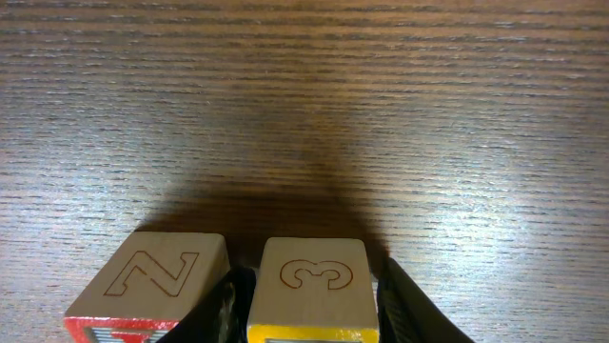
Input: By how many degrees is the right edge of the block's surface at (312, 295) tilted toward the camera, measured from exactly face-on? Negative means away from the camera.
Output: 0
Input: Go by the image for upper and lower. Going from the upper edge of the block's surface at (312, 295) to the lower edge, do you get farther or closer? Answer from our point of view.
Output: closer
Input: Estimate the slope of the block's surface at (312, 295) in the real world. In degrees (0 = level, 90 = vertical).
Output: 83 degrees
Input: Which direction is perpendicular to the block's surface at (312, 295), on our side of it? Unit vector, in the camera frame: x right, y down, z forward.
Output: (-0.01, -0.82, -0.57)
